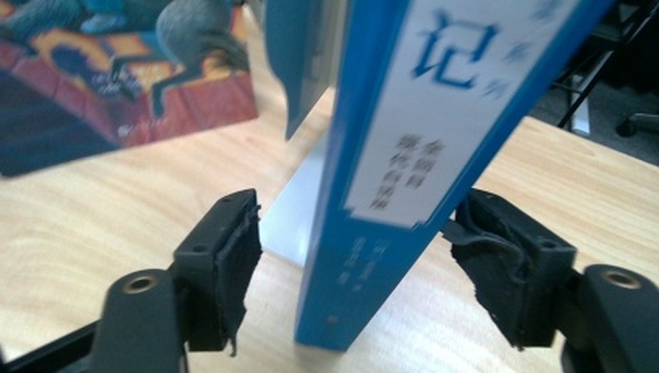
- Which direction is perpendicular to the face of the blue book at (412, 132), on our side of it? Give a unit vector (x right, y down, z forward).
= [-0.09, 0.75, -0.65]
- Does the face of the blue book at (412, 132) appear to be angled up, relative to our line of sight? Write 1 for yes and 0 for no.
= 0
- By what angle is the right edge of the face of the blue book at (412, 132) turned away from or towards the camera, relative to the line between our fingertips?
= Towards by 6°
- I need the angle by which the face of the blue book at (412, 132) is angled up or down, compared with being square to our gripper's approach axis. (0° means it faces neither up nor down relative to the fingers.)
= Down by 31°
